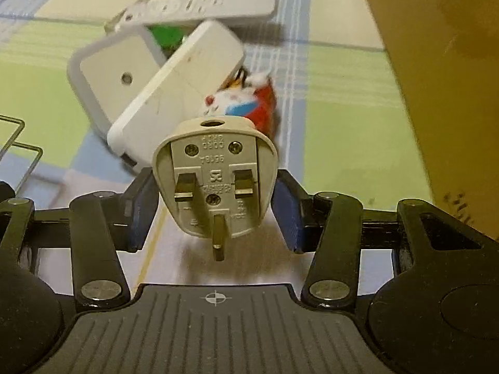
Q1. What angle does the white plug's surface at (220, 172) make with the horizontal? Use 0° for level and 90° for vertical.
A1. 54°

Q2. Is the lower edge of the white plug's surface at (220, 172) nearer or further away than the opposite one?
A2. further away

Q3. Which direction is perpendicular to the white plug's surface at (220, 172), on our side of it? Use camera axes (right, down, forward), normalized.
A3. (0.08, 0.34, -0.94)

